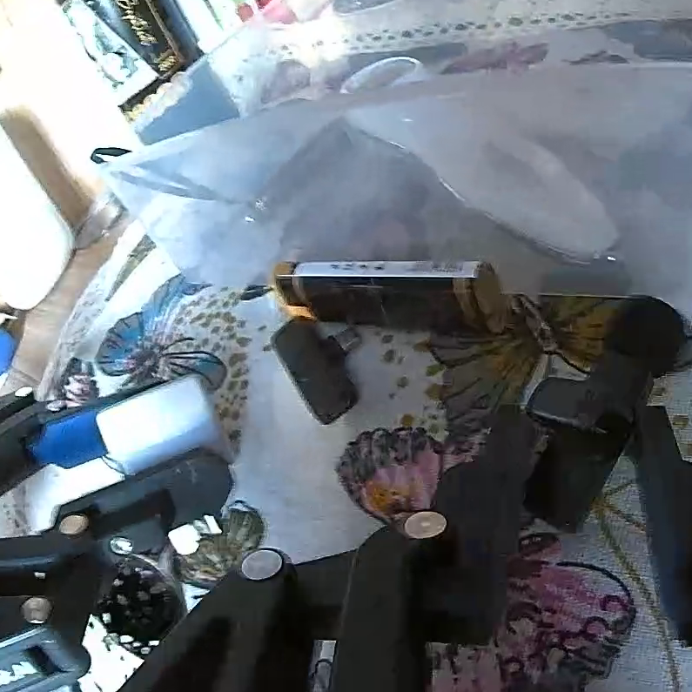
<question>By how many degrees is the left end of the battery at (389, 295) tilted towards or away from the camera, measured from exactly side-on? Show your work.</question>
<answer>Ends: left (271, 289); right (507, 300)
Axis, right to left (right, down, forward): [-0.79, -0.08, 0.61]
Result: 35 deg away.</answer>
